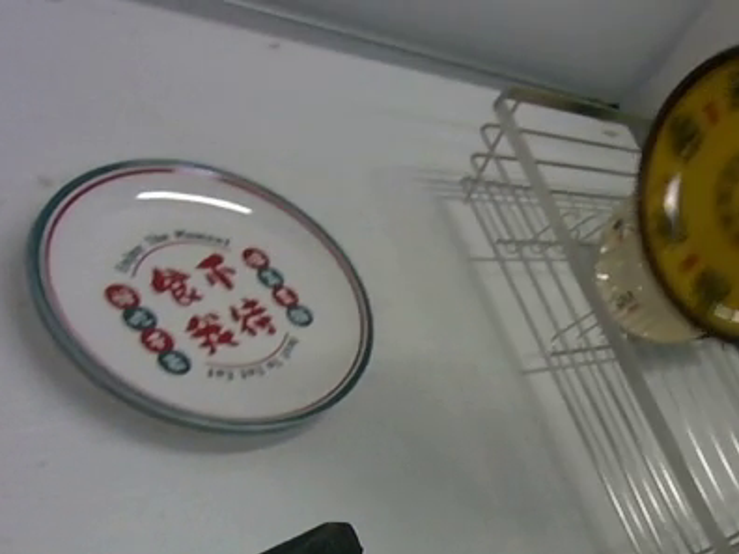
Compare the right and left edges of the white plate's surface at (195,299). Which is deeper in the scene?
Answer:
Right
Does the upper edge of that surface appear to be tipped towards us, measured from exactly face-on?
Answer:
No
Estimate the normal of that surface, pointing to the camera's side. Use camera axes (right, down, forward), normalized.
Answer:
(0.39, -0.60, -0.69)
